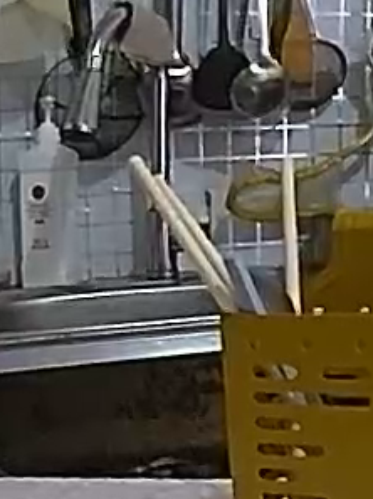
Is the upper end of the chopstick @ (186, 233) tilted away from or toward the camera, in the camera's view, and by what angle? toward by 1 degree
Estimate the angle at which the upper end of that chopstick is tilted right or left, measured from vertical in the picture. left by 34 degrees
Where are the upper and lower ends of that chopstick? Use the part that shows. (136, 157) and (238, 309)
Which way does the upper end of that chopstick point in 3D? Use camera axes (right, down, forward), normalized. x=-0.57, y=-0.82, z=-0.03
